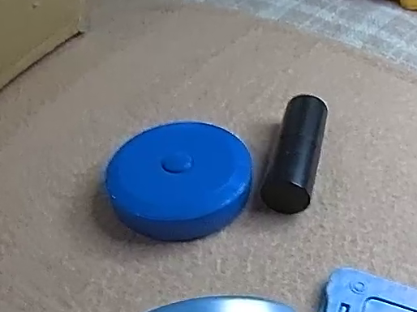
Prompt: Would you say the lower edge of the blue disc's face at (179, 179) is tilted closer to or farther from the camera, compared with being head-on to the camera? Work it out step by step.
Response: Normal (right, down, forward): x=-0.03, y=-0.69, z=-0.73
Result: closer to the camera

